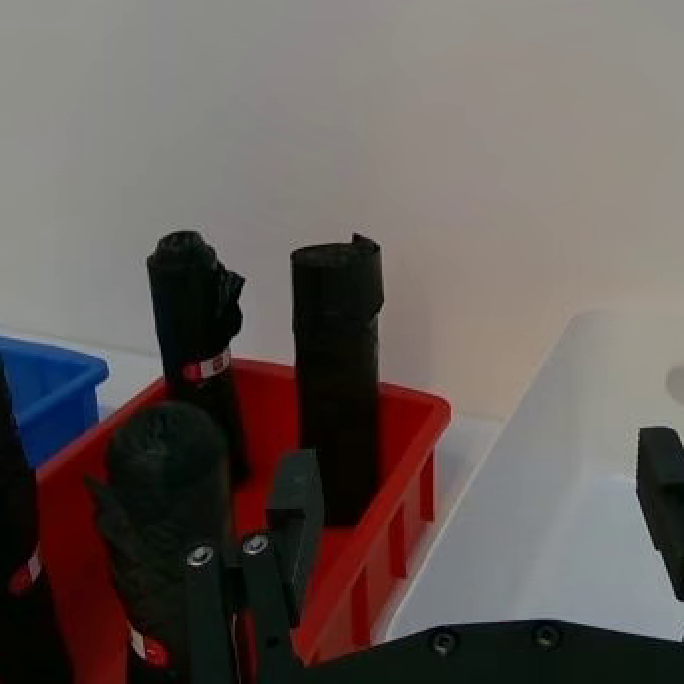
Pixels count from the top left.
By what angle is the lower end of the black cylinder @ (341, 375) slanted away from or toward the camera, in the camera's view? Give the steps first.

Ends: lower (348, 524); upper (334, 236)
Axis, upper to lower (right, down, forward): [0.05, 0.90, 0.44]
Result: away from the camera by 29 deg

